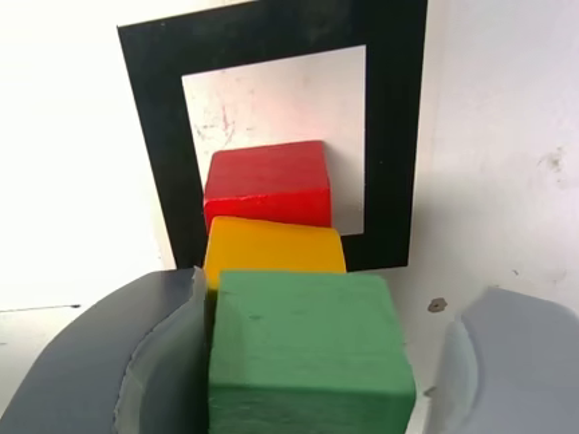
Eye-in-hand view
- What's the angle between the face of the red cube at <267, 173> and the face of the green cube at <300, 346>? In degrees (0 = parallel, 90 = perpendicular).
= 9 degrees
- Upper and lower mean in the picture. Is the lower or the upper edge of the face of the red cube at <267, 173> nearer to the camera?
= lower
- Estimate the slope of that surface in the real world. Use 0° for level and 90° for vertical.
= 88 degrees
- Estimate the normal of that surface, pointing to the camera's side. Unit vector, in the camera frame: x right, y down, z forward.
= (-0.08, -0.86, -0.51)
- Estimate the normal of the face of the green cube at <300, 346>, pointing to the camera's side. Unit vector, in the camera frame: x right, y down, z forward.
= (0.08, -0.82, -0.56)
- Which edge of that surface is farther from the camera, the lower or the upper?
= upper
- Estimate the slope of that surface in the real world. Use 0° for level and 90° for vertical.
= 84 degrees
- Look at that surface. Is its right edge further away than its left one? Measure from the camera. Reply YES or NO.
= YES
